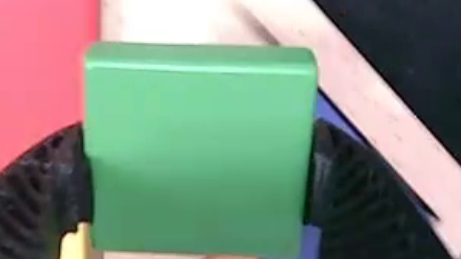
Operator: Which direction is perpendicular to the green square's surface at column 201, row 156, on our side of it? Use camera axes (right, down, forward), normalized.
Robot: (0.00, 0.39, -0.92)
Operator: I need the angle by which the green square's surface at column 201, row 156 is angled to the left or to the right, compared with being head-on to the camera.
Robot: left by 3 deg
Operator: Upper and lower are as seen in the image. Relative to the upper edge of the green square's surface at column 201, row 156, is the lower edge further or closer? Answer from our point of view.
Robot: further
